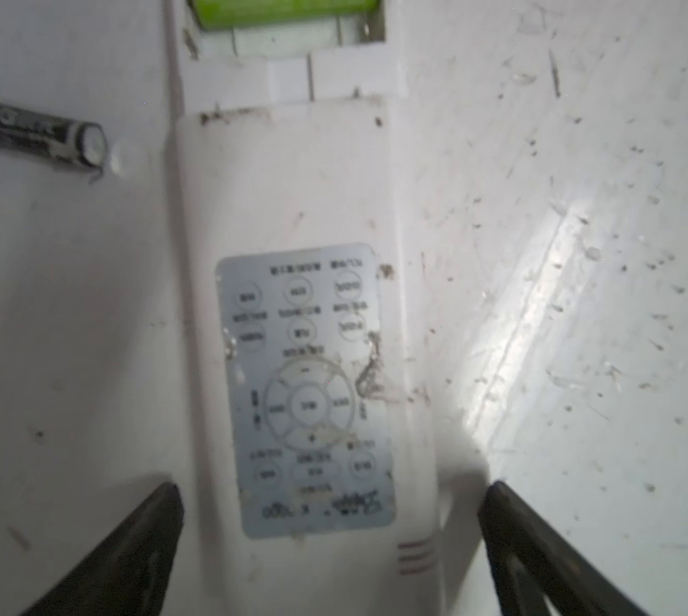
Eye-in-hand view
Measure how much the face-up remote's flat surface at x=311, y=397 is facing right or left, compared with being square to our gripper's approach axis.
2° right.
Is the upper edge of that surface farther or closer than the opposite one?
Closer.
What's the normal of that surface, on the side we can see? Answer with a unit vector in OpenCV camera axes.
x=0.07, y=0.08, z=-0.99
